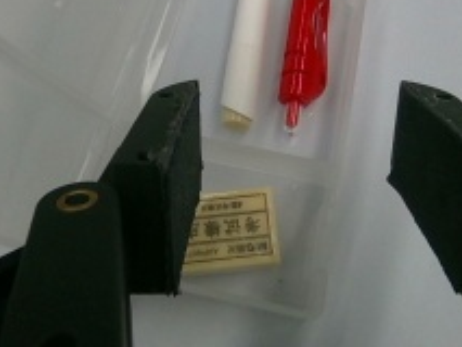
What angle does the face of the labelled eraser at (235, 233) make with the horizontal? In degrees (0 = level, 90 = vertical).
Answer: 2°.
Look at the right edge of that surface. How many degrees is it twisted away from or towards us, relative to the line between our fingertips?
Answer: 1° away.
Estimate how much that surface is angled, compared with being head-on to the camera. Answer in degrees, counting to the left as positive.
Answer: 2
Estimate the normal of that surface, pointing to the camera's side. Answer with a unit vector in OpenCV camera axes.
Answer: x=-0.04, y=-0.26, z=-0.97
